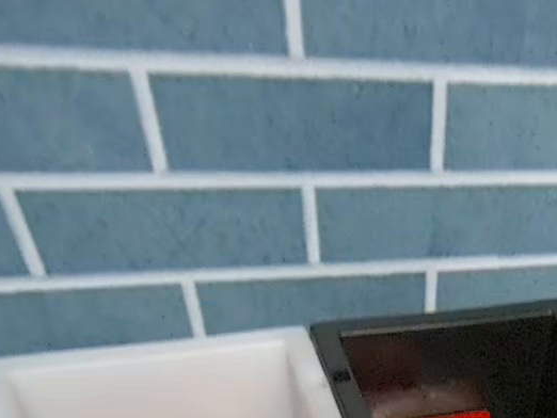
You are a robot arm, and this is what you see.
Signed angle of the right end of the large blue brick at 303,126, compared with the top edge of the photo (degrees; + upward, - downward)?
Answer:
0
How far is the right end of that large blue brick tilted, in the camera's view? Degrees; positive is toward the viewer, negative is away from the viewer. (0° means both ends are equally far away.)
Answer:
-6
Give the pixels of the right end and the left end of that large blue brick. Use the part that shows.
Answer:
435,125 and 160,127
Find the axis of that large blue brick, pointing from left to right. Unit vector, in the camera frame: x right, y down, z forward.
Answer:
x=0.99, y=-0.12, z=0.07
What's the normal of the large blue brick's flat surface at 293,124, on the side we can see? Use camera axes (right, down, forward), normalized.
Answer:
x=0.11, y=0.46, z=-0.88
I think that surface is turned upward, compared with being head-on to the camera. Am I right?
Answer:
No.
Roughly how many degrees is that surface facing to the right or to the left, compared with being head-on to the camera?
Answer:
8 deg right.
